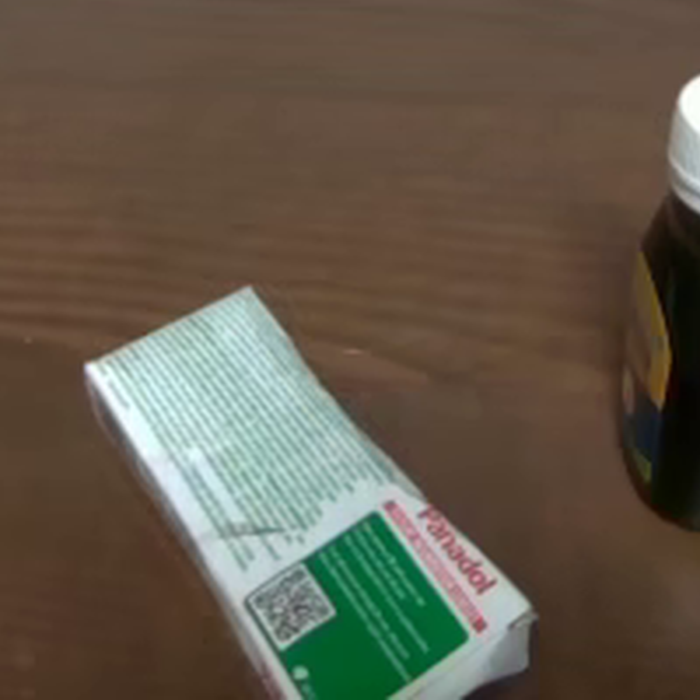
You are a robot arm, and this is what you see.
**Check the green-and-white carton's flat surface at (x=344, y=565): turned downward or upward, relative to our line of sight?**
Up

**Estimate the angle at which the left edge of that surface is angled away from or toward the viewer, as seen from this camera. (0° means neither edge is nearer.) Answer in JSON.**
{"direction": "away", "degrees": 5}

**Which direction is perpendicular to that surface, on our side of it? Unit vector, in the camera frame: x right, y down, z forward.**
(-0.07, -0.60, -0.80)

